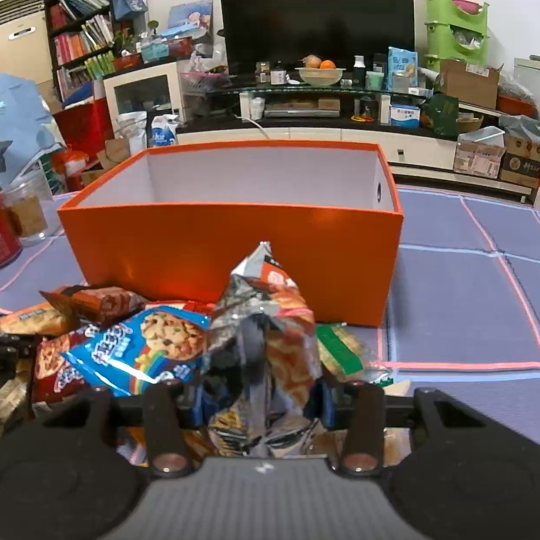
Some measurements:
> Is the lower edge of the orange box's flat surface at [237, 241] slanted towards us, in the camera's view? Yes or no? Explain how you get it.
Normal (right, down, forward): [-0.21, 0.61, -0.77]
Result: no
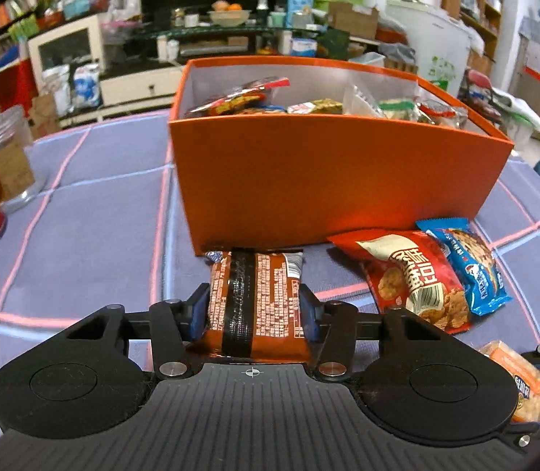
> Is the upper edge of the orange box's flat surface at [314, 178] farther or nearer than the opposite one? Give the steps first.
Normal (right, down, forward): [0.19, 0.74, -0.64]
Result: nearer
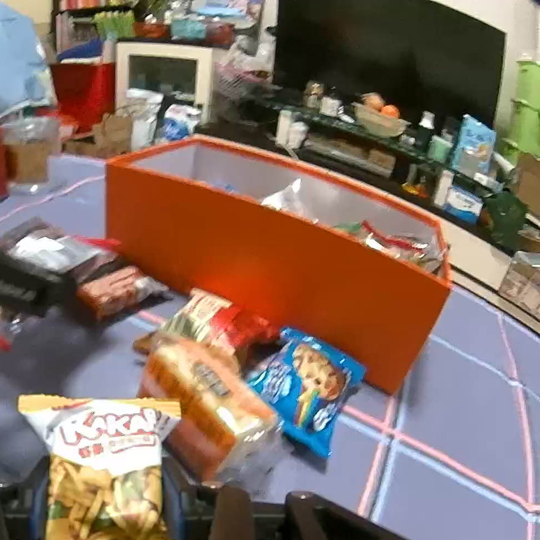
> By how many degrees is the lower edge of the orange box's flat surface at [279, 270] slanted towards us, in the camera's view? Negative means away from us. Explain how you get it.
Normal (right, down, forward): [-0.34, 0.38, -0.86]
Result: -24
